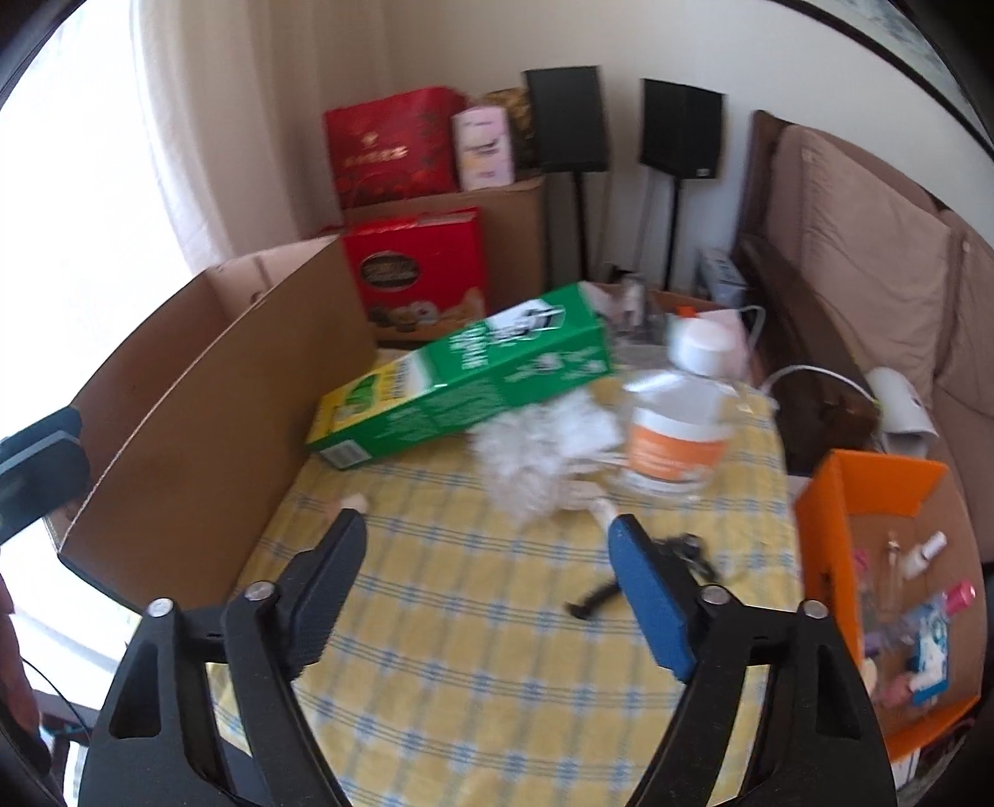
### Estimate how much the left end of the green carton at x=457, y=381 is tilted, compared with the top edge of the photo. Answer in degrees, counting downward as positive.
24

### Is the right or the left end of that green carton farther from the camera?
Left

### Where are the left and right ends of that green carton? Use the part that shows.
x=309, y=448 and x=607, y=318

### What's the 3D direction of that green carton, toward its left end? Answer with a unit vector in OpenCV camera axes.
(-0.90, 0.36, 0.23)

